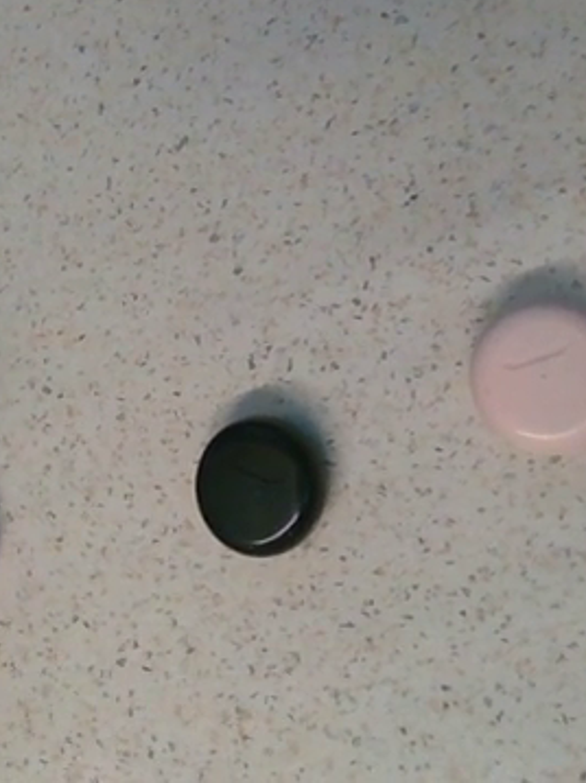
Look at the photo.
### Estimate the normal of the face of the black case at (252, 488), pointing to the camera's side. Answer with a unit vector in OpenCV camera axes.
[-0.43, -0.03, -0.90]

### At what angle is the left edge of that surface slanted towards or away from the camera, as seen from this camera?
Away from the camera by 28°.

